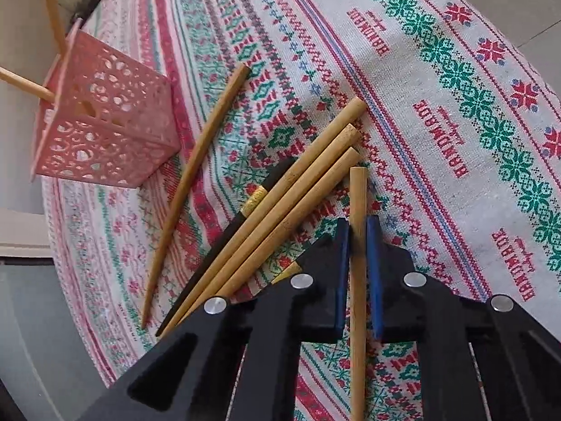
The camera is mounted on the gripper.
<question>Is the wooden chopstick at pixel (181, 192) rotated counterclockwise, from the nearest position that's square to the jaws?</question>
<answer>nope</answer>
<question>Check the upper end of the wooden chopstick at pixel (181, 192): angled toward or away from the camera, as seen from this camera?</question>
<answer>toward</answer>
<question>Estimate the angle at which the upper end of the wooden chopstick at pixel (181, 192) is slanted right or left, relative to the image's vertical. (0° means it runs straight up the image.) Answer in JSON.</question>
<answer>{"direction": "right", "degrees": 22}</answer>
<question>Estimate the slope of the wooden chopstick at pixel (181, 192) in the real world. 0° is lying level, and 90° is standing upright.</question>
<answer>0°</answer>
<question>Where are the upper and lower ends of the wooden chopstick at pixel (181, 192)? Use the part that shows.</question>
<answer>(246, 66) and (142, 327)</answer>
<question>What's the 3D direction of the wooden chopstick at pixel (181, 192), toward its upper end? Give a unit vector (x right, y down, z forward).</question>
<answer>(0.47, -0.84, -0.28)</answer>
